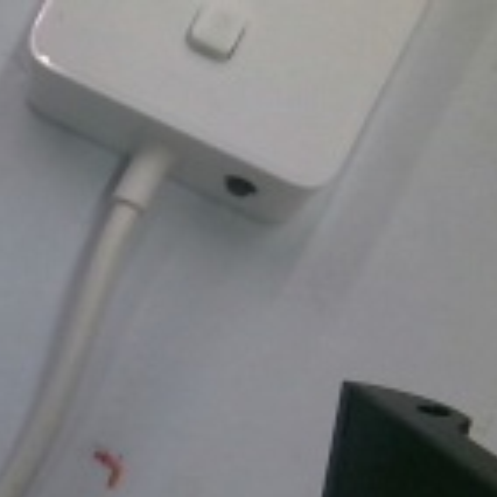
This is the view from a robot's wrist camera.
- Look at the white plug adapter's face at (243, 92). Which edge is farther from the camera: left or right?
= right
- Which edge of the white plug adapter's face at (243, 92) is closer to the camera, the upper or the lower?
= lower
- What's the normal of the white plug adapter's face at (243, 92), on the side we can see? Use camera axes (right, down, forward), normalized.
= x=0.25, y=-0.25, z=-0.93
